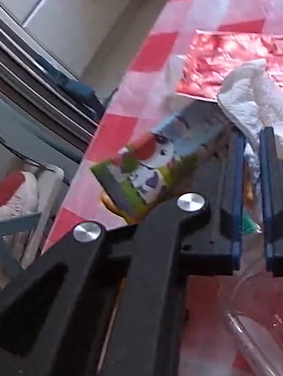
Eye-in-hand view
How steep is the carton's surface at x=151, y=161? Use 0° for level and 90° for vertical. 28°
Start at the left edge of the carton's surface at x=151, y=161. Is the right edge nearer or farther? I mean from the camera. nearer
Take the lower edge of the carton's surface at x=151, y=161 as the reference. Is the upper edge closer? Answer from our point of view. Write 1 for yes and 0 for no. 0
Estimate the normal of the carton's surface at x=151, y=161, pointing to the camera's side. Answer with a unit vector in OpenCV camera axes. [-0.32, -0.14, -0.94]
